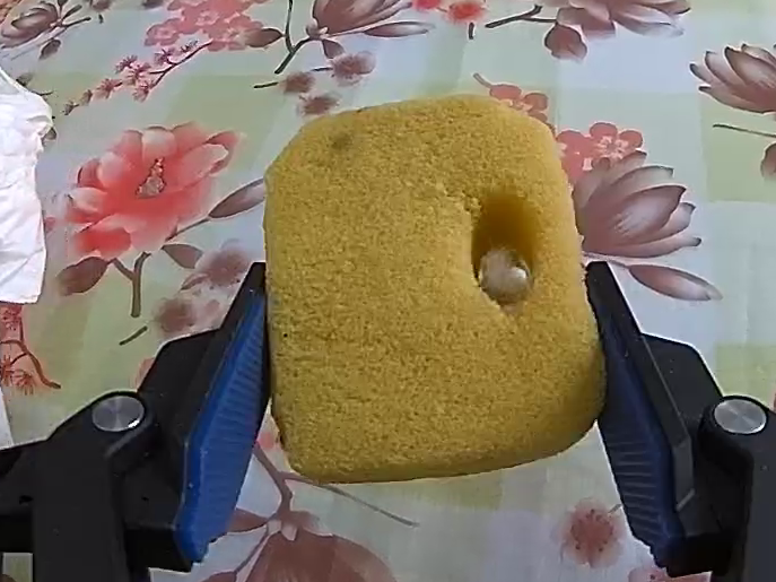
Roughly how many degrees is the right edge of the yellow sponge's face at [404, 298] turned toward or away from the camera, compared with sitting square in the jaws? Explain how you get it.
Normal (right, down, forward): (-0.14, -0.37, -0.92)
Line between the fingertips: (1.00, 0.01, -0.06)
Result: Toward by 5 deg.
